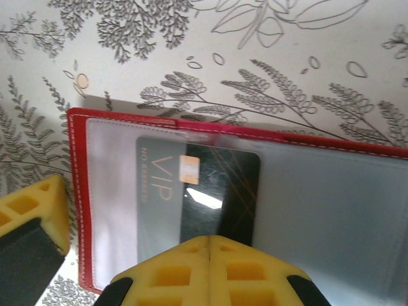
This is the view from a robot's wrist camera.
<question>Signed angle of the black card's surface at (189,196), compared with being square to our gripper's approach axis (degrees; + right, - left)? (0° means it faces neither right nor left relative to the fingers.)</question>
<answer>-23</answer>
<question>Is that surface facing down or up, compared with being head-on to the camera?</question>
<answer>down</answer>
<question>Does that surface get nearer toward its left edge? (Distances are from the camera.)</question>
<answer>nope</answer>
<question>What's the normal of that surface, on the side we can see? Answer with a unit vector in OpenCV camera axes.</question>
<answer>x=-0.38, y=0.20, z=-0.90</answer>
